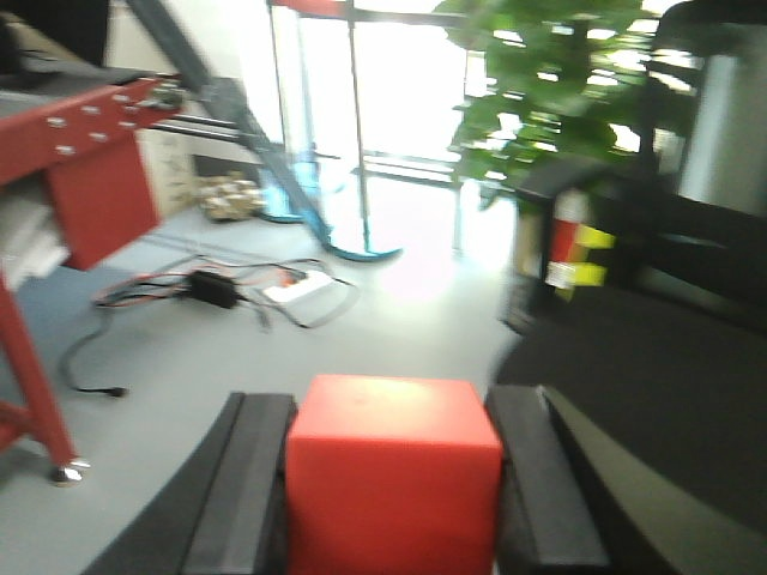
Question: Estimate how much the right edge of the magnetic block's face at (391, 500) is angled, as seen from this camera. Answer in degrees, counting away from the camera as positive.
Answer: 1

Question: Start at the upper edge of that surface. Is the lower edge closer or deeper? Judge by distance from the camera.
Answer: deeper

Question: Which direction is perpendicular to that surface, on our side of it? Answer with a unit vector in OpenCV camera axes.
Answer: [0.01, 0.22, -0.98]

